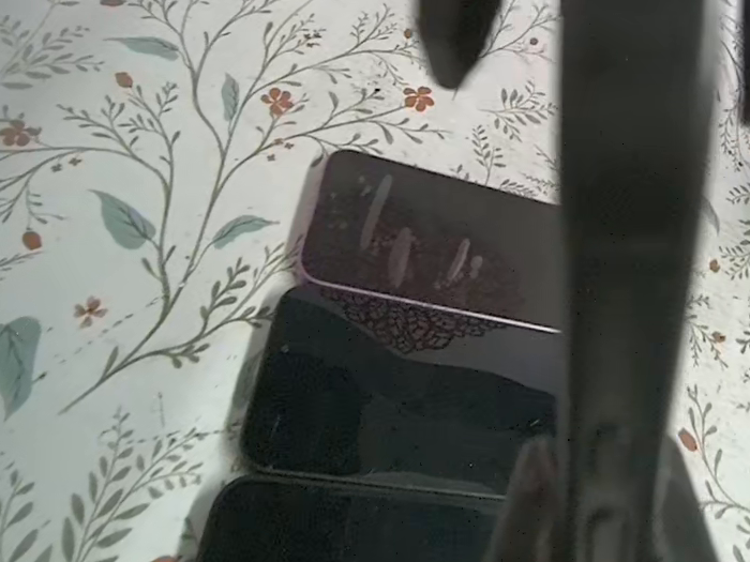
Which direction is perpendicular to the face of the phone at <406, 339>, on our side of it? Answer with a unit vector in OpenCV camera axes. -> [0.20, -0.46, -0.87]
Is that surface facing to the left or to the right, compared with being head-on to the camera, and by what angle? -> to the right by 15 degrees
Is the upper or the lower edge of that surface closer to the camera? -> the lower edge
